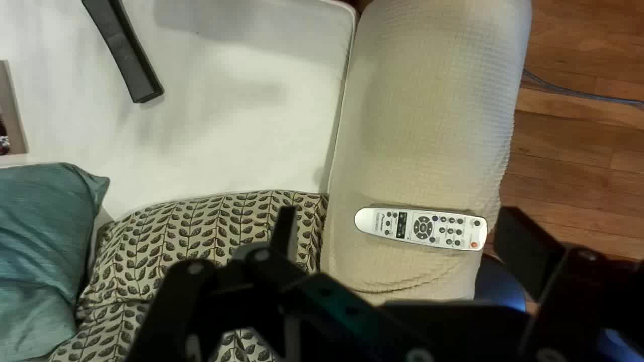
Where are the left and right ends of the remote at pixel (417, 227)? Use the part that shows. (354, 218) and (487, 236)
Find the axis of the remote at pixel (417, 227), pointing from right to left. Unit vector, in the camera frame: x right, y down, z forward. [-0.98, -0.11, 0.17]
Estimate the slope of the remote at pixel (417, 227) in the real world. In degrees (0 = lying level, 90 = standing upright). 10 degrees
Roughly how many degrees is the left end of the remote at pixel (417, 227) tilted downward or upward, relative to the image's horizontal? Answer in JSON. {"direction": "up", "degrees": 7}
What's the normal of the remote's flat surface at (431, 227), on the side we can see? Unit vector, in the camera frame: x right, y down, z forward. [-0.16, 0.06, -0.99]
